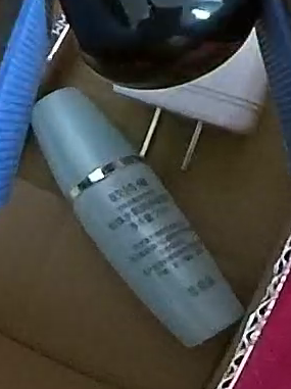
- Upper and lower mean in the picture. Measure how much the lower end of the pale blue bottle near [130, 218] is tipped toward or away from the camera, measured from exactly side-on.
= 10° toward
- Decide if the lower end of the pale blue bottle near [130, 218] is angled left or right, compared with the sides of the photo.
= right
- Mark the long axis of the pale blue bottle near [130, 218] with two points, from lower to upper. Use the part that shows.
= [218, 335] and [50, 94]
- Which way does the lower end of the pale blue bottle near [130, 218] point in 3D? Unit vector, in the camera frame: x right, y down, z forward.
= [0.54, 0.82, -0.19]
